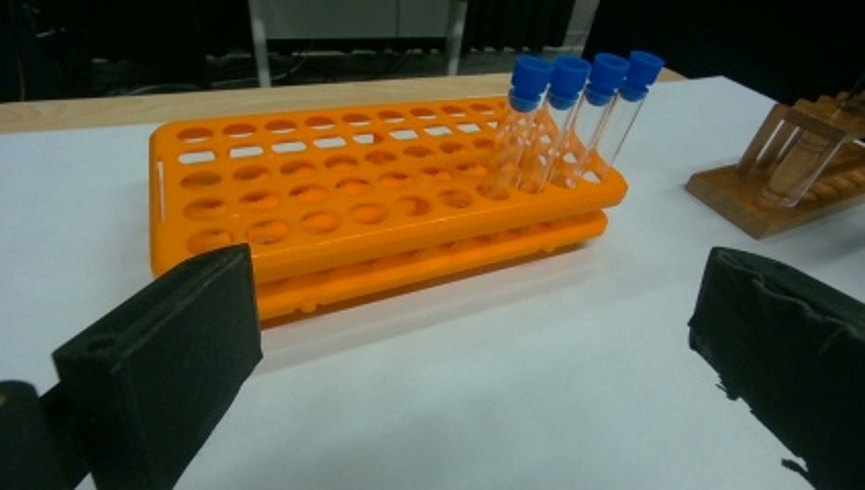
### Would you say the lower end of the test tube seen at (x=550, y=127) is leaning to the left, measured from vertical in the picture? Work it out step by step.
Ends: lower (x=527, y=192); upper (x=576, y=56)
Result: Yes

